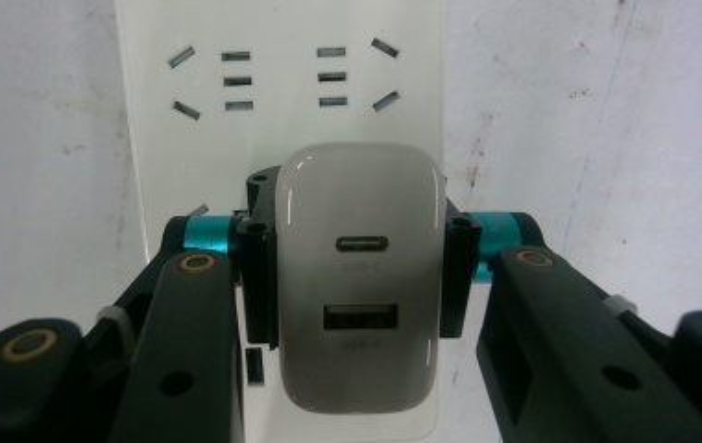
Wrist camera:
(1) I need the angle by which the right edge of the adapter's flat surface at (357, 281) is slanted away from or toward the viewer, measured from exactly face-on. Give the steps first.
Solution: Normal (right, down, forward): [0.09, 0.16, -0.98]
Result: away from the viewer by 6 deg
